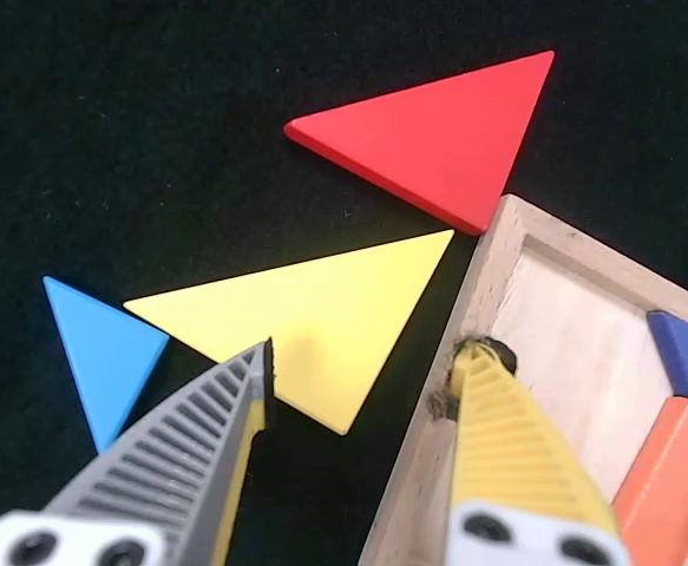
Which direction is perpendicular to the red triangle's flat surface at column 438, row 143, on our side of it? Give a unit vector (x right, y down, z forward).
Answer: (0.29, -0.08, -0.95)
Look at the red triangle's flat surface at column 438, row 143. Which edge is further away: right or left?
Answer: Right
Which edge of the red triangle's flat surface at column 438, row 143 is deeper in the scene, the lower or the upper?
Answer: Upper
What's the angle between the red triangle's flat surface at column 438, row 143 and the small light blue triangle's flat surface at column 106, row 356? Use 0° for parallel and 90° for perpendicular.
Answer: 1°
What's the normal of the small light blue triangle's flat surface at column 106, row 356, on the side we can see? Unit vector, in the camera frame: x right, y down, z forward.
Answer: (0.27, -0.08, -0.96)
